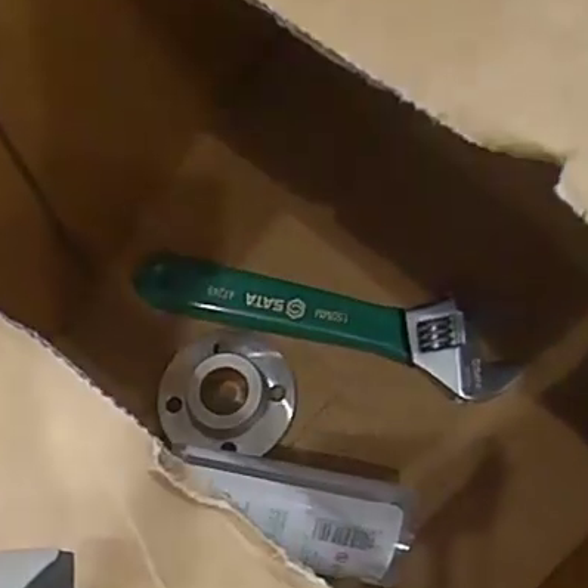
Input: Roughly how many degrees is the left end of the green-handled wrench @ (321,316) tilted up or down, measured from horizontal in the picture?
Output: Up by 13°.
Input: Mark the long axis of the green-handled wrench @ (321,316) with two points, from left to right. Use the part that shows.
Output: (135,273) and (523,366)
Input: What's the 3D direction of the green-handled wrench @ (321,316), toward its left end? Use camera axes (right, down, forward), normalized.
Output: x=-0.97, y=-0.26, z=0.02
